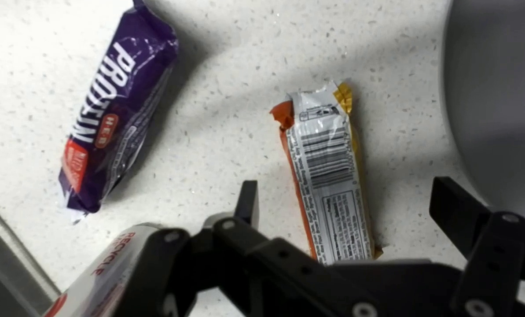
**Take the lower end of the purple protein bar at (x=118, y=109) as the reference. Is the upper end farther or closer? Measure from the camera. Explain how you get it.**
Ends: upper (x=159, y=9); lower (x=76, y=212)
Axis, lower to upper (right, down, forward): [0.50, -0.77, -0.40]
Result: closer

